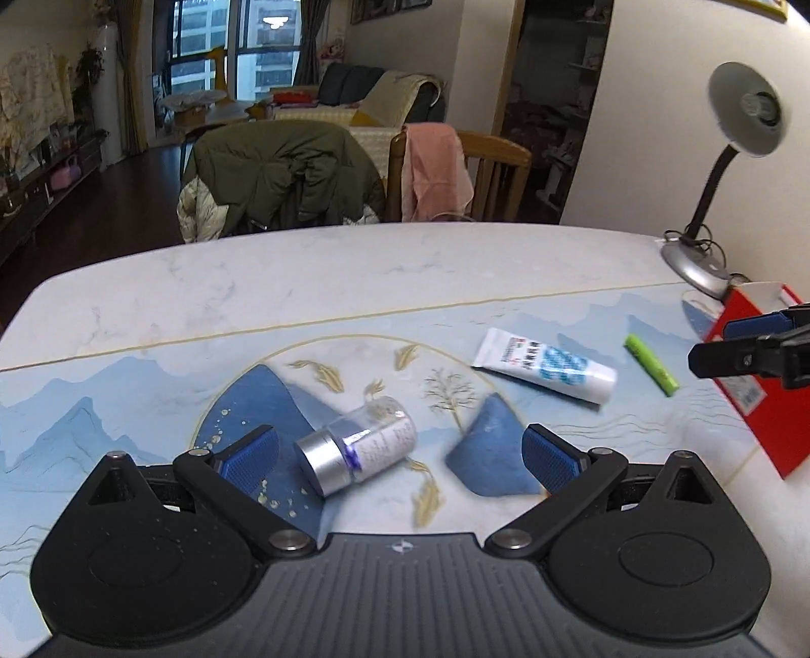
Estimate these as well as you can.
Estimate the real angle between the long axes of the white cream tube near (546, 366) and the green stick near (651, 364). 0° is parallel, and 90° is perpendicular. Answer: 38°.
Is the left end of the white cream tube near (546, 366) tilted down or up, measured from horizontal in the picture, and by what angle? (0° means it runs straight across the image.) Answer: Up by 20°.
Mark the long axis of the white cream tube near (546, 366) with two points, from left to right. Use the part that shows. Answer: (479, 341) and (613, 391)
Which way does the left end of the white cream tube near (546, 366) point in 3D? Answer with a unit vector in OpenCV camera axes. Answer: x=-0.84, y=-0.32, z=0.44
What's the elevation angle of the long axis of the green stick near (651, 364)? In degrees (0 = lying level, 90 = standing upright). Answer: 0°.
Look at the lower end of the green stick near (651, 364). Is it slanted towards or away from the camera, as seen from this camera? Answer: Towards the camera.
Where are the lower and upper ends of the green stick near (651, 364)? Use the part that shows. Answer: (675, 393) and (626, 336)
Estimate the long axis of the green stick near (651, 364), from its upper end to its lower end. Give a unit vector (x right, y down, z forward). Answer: x=0.34, y=0.65, z=-0.68
